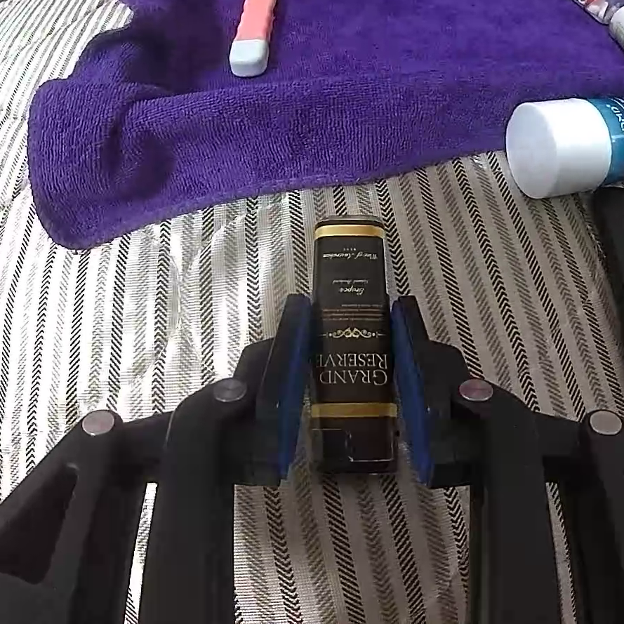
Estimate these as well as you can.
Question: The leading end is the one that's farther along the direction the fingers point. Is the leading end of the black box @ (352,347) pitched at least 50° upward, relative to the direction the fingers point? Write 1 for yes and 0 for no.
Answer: 0

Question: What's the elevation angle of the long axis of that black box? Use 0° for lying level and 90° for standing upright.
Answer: 1°.

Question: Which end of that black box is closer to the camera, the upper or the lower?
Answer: Lower.

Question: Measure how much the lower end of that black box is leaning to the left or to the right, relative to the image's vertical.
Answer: 1° right.

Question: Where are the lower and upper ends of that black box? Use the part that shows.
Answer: (355,474) and (349,218)

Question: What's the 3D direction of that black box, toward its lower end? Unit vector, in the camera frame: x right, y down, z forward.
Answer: x=-0.02, y=0.95, z=-0.31

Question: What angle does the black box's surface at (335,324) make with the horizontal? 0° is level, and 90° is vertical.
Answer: 3°.

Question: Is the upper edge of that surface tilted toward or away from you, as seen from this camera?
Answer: Away.

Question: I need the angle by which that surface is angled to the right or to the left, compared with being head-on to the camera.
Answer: 3° left.

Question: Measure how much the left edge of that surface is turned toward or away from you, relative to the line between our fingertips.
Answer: 1° away.

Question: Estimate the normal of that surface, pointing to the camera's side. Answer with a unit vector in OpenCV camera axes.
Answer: x=-0.09, y=-0.34, z=-0.94

